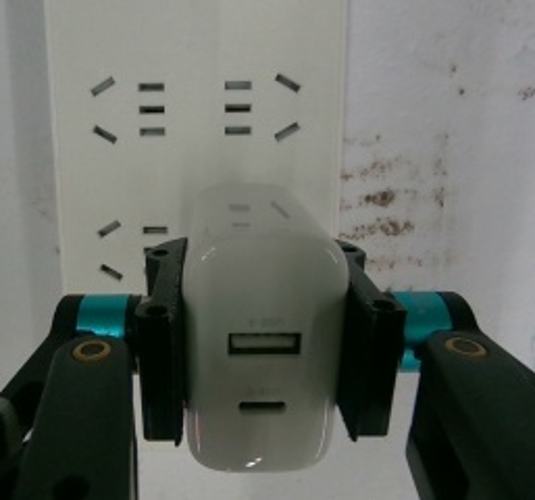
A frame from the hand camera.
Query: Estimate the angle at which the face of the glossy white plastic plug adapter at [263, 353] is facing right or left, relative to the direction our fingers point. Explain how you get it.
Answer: Normal (right, down, forward): (0.16, 0.25, -0.95)
Fingers: (-0.14, -0.30, 0.95)
Result: 1° right
